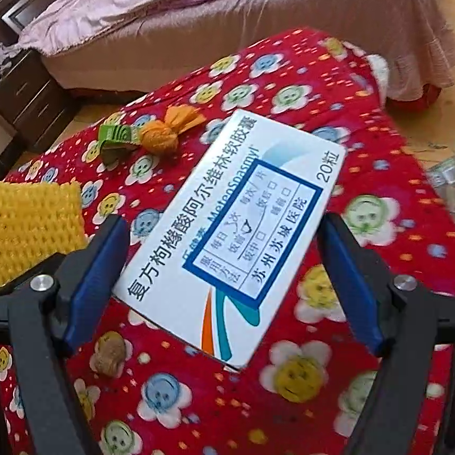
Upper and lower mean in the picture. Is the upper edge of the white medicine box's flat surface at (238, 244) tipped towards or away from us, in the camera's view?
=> Away.
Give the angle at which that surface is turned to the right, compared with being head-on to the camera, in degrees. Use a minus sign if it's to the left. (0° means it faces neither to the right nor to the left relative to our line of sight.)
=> 0
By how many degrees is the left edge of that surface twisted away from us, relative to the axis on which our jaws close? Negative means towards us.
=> 3
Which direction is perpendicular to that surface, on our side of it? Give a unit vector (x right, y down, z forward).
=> [-0.03, -0.34, -0.94]
